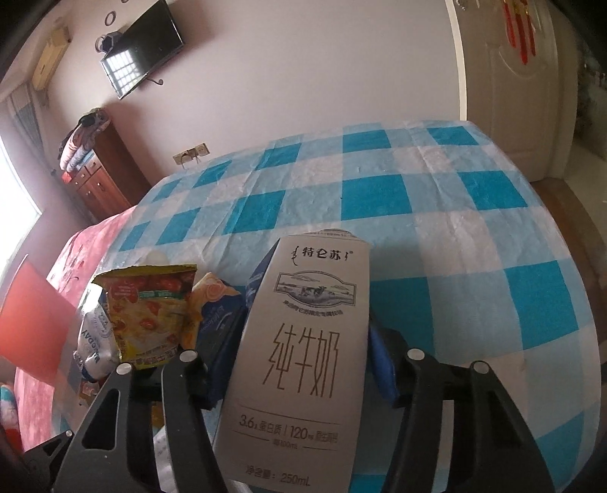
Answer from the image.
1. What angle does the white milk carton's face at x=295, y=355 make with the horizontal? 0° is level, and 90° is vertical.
18°
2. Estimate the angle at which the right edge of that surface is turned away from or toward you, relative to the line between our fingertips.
1° away
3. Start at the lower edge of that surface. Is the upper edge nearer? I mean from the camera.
Nope
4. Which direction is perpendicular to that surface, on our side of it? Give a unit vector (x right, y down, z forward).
x=0.02, y=-0.71, z=-0.70
